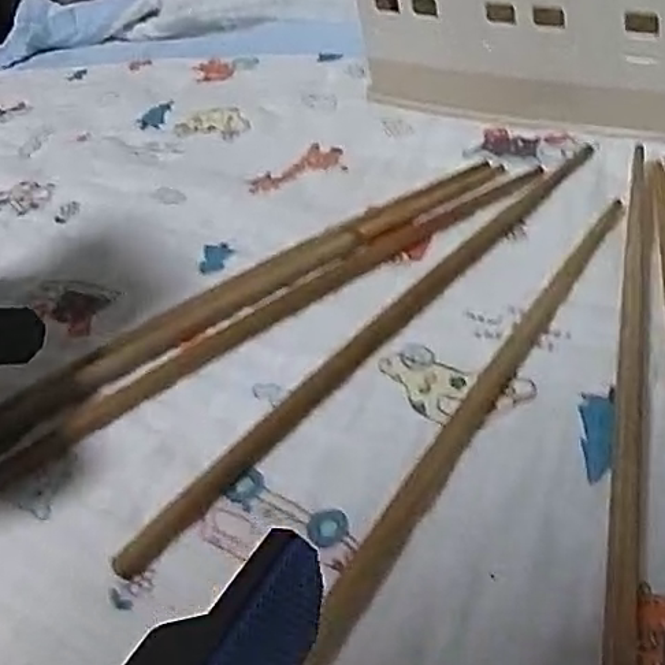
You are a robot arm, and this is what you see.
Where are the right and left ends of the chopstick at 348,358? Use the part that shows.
590,149 and 118,575
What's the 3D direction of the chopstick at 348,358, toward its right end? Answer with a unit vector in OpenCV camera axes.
(0.70, -0.59, 0.40)
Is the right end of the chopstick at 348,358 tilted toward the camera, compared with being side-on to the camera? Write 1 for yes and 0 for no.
0
